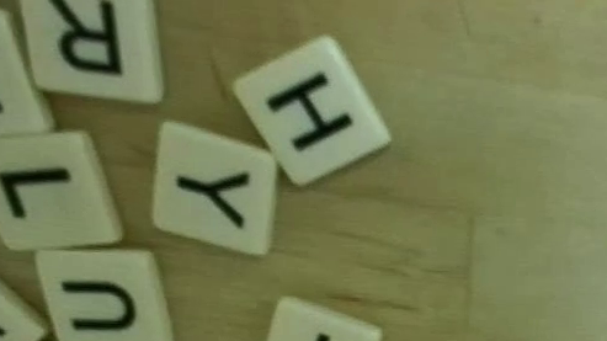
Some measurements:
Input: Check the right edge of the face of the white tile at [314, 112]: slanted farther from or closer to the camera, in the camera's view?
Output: closer
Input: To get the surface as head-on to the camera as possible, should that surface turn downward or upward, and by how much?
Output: turn it 5° up
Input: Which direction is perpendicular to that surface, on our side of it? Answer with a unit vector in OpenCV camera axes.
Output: x=-0.30, y=0.14, z=-0.94
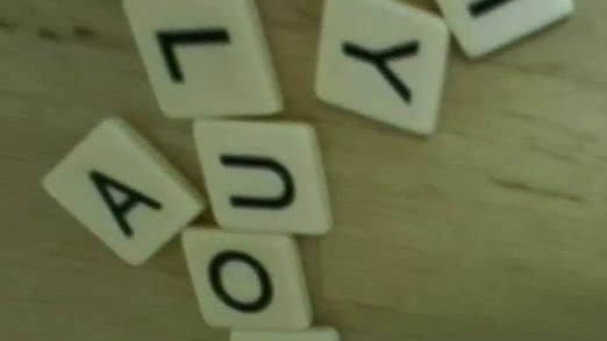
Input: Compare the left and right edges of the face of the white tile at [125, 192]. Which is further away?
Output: left
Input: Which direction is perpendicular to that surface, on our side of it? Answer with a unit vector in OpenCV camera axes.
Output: x=-0.41, y=0.26, z=-0.87
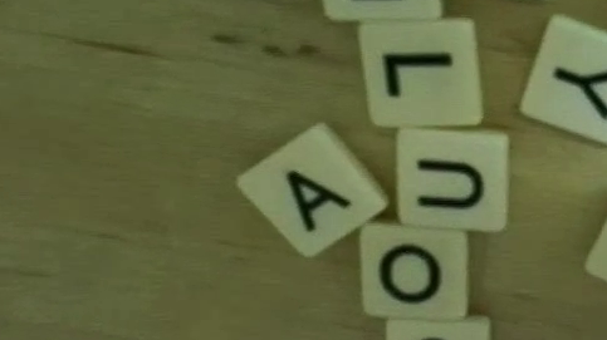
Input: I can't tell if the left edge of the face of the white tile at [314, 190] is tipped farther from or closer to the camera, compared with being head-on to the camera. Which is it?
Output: farther
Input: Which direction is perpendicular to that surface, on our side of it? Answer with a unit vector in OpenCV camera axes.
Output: x=-0.37, y=0.32, z=-0.87
